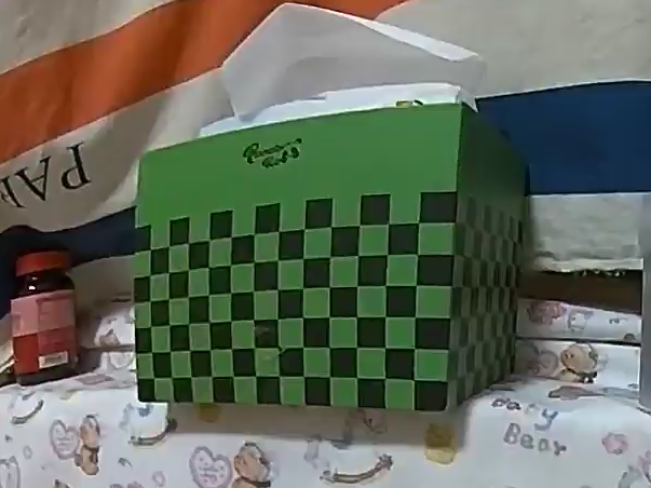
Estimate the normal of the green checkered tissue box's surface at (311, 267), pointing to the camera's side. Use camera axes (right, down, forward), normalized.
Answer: [-0.47, -0.04, -0.88]
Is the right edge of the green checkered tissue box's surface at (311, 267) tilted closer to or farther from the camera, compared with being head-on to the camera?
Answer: Closer to the camera
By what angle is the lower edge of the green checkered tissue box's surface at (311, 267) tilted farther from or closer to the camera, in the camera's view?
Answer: Closer to the camera by 1 degree
